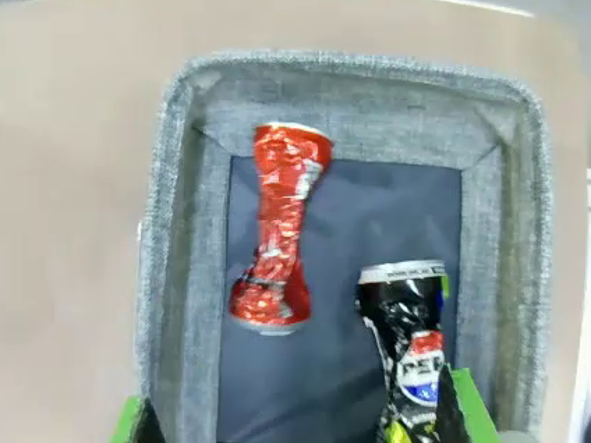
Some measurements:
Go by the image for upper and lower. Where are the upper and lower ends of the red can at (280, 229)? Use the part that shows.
(298, 124) and (263, 334)
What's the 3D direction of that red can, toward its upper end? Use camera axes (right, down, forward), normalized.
[0.16, -0.98, 0.11]
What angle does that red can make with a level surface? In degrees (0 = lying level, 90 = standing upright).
2 degrees
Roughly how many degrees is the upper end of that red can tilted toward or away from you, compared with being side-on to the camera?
Away from me by 6 degrees
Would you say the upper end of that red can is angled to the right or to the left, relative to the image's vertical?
To the right
